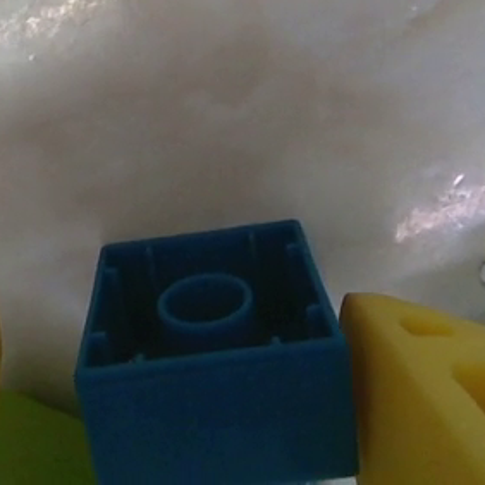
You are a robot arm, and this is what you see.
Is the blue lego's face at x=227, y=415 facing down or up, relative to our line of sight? down
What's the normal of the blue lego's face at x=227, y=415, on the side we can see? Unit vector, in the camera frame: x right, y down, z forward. [0.09, 0.42, -0.90]
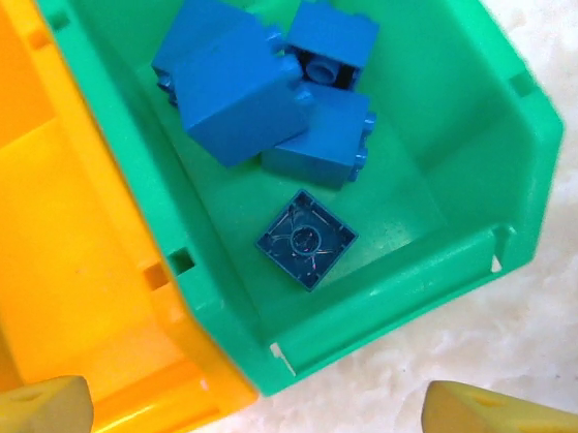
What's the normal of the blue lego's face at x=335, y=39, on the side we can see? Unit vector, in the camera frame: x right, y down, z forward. [0.05, -0.07, -1.00]
